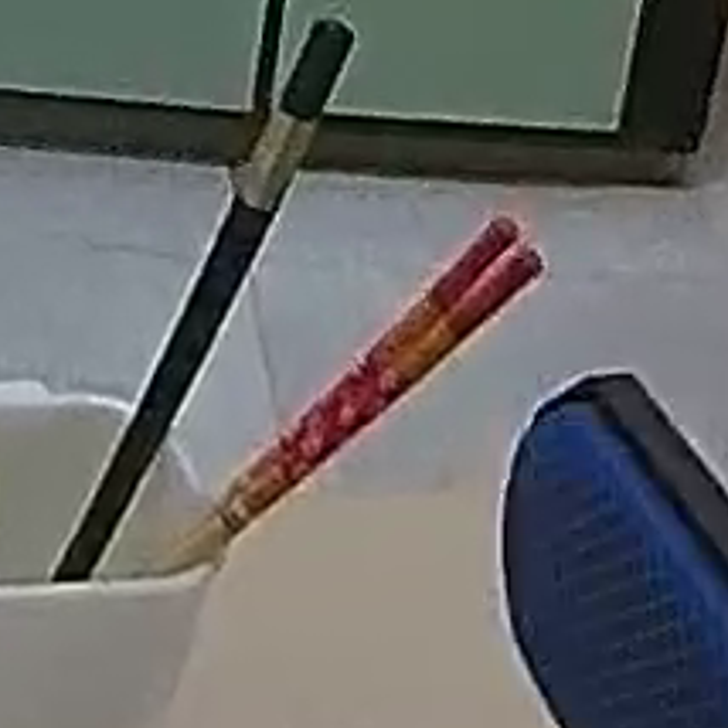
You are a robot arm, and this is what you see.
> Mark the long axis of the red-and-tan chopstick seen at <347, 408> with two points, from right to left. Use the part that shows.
<526, 237> and <161, 573>
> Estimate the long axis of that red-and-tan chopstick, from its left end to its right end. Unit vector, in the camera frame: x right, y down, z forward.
[0.63, -0.59, -0.51]
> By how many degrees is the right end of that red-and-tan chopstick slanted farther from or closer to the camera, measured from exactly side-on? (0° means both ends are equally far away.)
33 degrees closer
